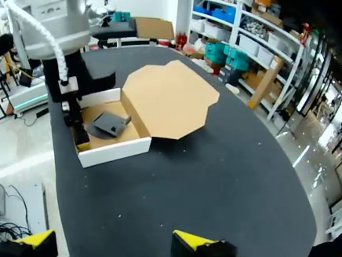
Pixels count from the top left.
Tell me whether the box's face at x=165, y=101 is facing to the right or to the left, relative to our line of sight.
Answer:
to the left
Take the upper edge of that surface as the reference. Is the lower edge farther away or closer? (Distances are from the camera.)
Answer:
closer
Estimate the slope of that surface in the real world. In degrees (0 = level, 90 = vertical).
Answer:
24 degrees
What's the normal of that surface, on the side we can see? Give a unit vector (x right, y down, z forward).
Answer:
[-0.12, -0.56, -0.82]
